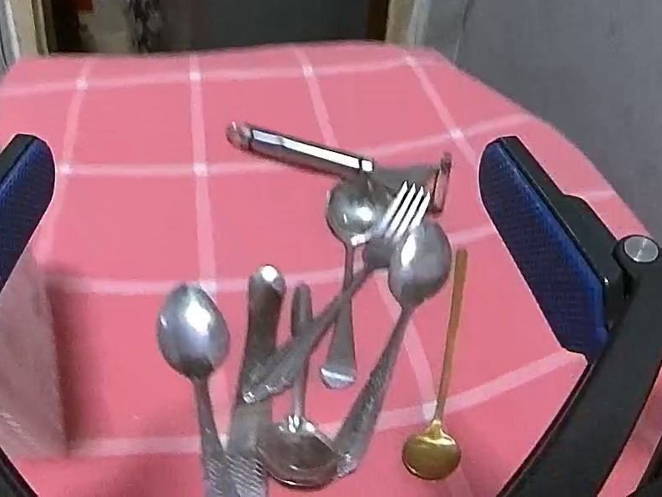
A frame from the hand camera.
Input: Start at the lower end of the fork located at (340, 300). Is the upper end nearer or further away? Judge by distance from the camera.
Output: further away
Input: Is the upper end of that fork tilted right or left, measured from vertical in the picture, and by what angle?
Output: right by 39 degrees
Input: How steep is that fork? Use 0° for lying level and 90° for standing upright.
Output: 3 degrees
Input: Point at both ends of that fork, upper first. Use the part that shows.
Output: (423, 187) and (248, 403)
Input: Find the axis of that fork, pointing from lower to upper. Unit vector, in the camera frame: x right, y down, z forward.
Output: [0.51, -0.61, 0.61]
